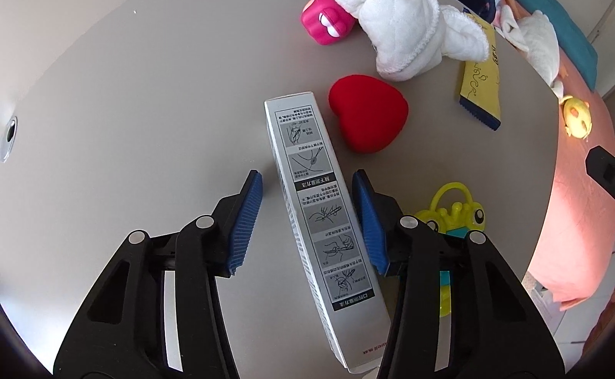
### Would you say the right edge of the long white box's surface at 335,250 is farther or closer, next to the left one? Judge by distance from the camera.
Farther

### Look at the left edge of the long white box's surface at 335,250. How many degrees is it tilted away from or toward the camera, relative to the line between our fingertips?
Toward by 7 degrees

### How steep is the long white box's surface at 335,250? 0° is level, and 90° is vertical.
5 degrees

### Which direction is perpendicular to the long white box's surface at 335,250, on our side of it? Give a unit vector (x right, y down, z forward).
x=0.13, y=-0.25, z=-0.96

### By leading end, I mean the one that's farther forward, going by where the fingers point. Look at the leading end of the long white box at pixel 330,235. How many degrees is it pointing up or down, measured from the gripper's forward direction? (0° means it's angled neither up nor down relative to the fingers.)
Up by 46 degrees

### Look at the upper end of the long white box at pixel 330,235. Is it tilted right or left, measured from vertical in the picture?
Left

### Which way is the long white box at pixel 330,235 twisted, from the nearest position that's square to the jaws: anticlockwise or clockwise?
Anticlockwise

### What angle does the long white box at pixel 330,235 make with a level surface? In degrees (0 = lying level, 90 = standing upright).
2 degrees

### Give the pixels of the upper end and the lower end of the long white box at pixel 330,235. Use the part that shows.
285,94 and 377,369

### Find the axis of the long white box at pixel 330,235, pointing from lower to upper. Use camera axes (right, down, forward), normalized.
x=-0.29, y=-0.93, z=0.21

